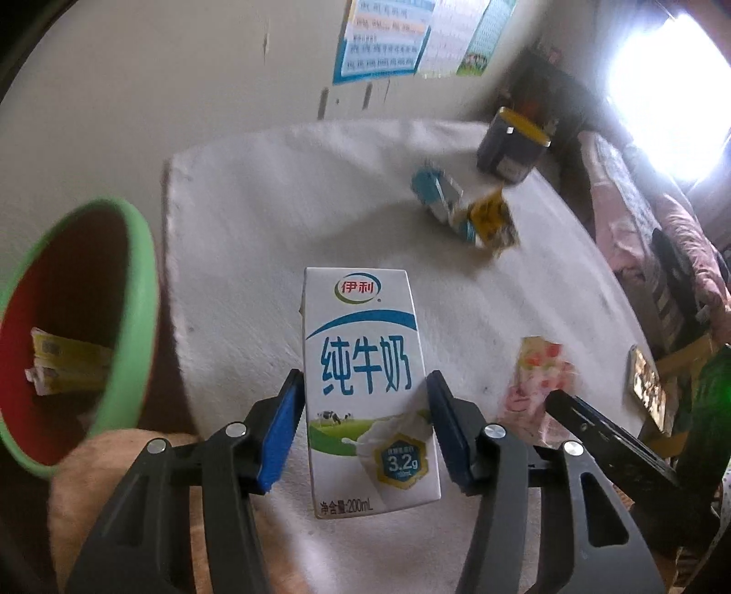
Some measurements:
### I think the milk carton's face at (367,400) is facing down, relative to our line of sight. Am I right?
no

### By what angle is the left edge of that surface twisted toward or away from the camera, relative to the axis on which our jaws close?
7 deg toward

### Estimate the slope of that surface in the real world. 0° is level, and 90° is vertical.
6 deg

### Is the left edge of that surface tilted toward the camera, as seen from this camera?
yes

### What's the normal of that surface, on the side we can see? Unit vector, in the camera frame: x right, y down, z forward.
(0.14, -0.54, -0.83)

